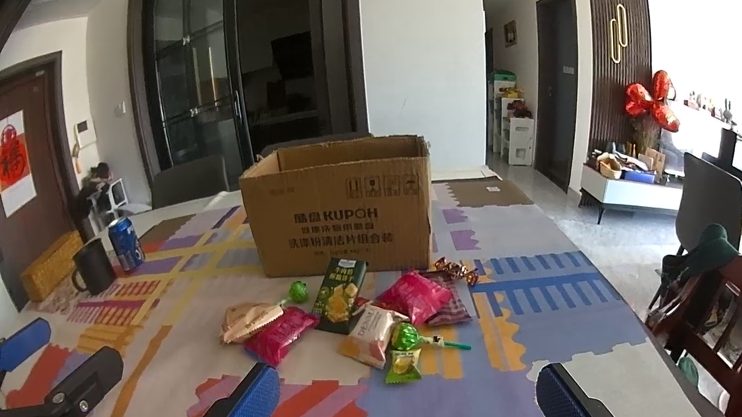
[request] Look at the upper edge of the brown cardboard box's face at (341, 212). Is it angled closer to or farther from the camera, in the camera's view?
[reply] Closer to the camera.
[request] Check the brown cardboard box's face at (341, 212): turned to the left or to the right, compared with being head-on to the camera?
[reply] To the left.
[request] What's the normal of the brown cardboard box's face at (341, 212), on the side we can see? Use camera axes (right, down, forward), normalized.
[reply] x=-0.09, y=0.42, z=-0.91
